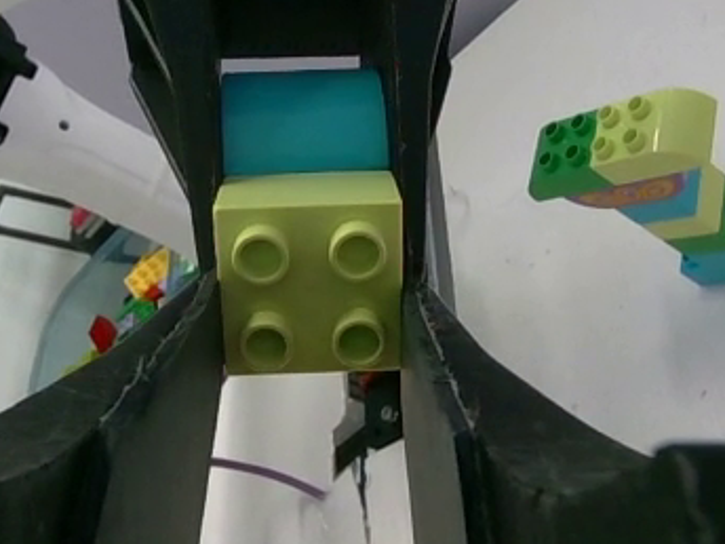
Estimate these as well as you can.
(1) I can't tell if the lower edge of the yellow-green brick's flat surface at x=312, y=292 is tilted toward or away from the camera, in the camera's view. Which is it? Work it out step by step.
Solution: Normal (right, down, forward): [0.08, 0.34, -0.94]
Result: Away from the camera.
